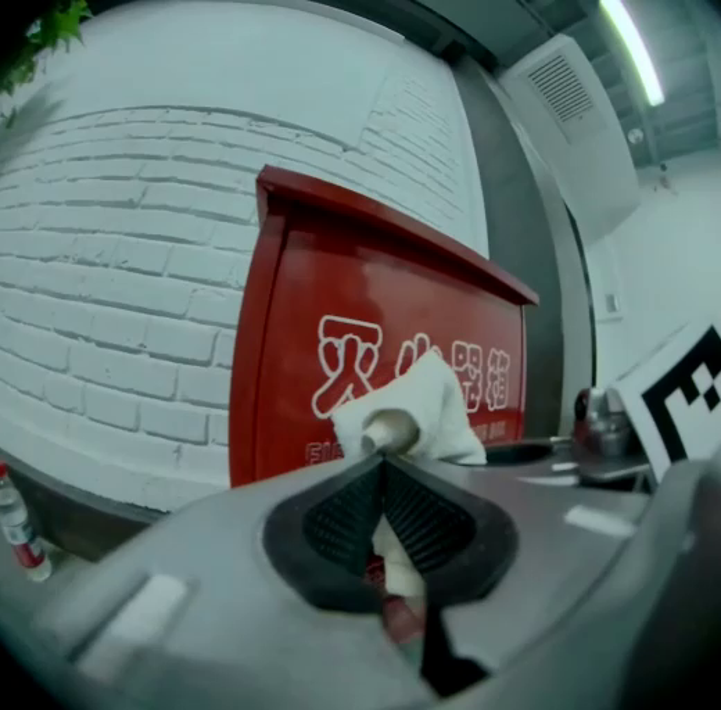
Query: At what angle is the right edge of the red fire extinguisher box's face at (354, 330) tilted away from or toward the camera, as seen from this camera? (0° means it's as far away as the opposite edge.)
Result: away by 21 deg
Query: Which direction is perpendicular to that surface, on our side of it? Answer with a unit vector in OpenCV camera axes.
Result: x=0.39, y=-0.07, z=-0.92
